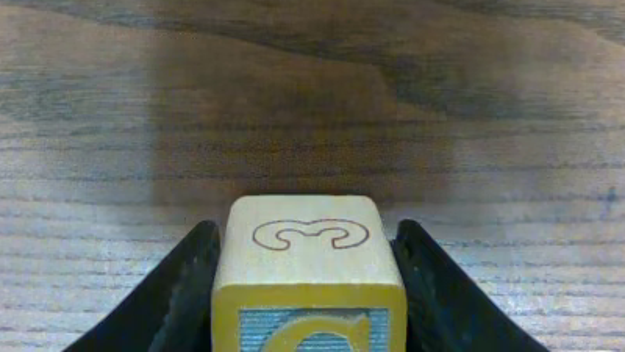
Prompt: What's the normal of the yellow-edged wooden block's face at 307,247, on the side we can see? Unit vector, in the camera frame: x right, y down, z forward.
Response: [0.00, -0.92, -0.40]

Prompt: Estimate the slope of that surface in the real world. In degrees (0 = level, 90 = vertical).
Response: 85 degrees

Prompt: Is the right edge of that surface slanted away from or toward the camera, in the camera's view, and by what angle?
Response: 0 degrees

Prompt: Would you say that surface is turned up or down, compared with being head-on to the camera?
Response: Up

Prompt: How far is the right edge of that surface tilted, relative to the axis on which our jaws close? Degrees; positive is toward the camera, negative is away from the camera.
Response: 1

